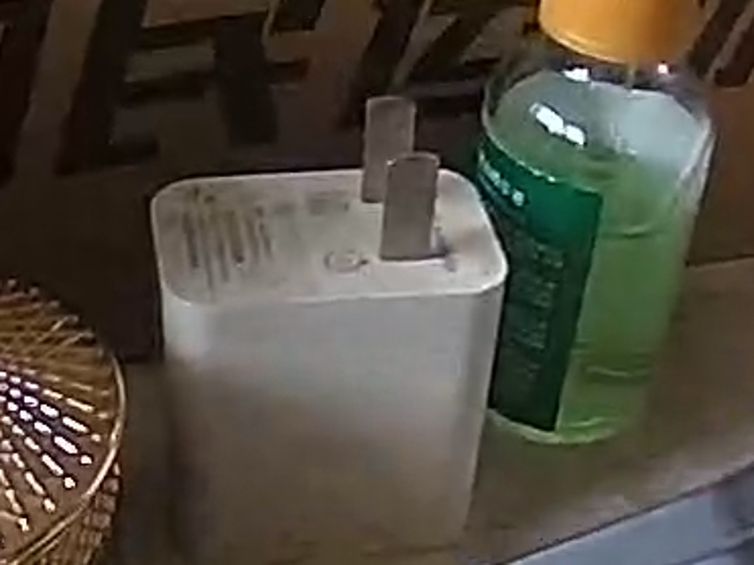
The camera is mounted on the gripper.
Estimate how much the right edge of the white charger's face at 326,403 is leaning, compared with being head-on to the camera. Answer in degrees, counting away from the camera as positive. 11
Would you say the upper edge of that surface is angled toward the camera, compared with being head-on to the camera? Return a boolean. true
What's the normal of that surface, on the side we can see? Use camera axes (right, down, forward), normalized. x=0.17, y=0.60, z=-0.78
